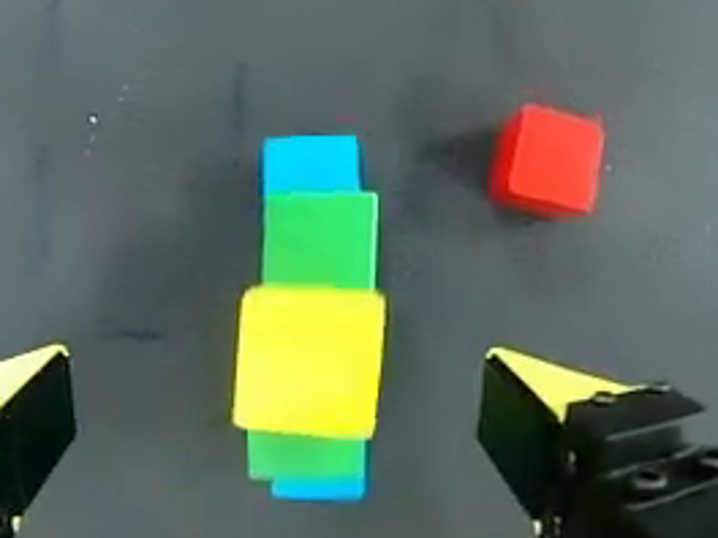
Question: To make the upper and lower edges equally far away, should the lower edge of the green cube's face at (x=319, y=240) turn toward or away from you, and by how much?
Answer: 0 degrees

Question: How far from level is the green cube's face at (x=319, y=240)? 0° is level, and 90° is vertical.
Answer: 1 degree

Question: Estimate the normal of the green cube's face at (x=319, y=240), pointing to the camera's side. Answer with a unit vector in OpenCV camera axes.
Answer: [0.02, 0.04, -1.00]

